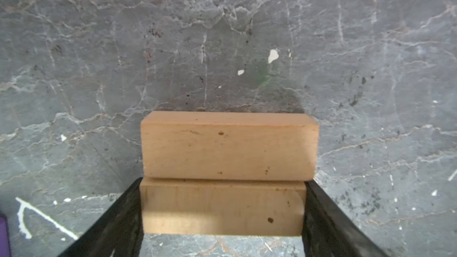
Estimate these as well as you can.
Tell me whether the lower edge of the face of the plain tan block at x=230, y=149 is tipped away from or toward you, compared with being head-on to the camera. Away
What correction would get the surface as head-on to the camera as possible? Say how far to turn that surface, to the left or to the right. Turn it left by 1 deg
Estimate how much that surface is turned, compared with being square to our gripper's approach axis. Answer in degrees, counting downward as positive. -17
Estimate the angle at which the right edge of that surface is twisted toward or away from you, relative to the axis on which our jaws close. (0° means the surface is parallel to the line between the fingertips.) Toward by 1 deg
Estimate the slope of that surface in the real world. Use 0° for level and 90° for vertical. 2 deg
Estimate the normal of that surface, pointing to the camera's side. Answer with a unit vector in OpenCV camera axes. x=0.01, y=0.37, z=-0.93
